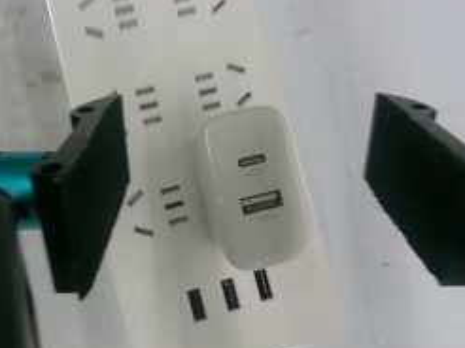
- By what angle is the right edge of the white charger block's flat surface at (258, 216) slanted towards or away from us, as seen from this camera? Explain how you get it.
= Normal (right, down, forward): [0.18, 0.01, -0.98]
Result: away from us by 14°
